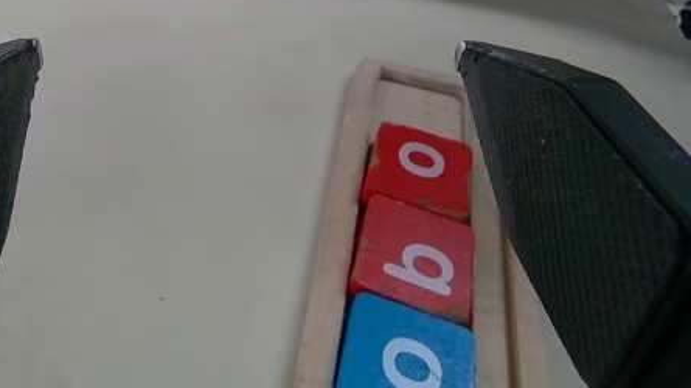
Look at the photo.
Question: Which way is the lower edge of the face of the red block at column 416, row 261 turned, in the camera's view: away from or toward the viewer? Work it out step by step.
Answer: Normal (right, down, forward): (0.21, -0.55, -0.81)
Result: Toward the viewer

